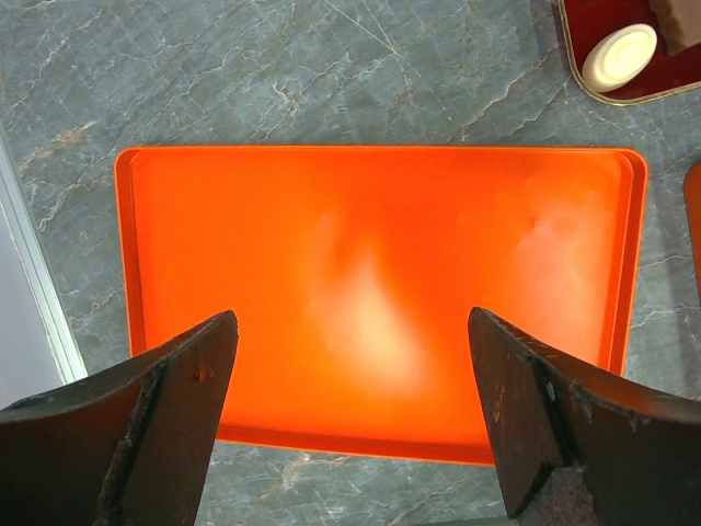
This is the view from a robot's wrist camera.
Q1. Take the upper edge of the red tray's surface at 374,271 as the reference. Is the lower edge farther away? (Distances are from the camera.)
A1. yes

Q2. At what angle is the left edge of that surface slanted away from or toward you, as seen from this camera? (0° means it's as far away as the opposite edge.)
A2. away from me by 5 degrees

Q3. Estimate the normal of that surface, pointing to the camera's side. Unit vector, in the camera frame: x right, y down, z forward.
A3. x=-0.14, y=0.17, z=-0.97

